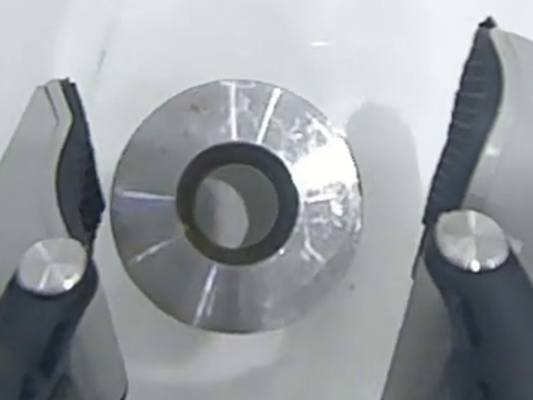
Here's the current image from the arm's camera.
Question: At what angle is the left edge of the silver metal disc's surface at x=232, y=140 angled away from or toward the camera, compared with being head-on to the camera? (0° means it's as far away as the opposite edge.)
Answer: 5 degrees away from the camera.

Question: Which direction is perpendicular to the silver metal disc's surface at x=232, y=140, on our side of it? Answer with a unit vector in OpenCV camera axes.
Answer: (-0.03, 0.00, -1.00)

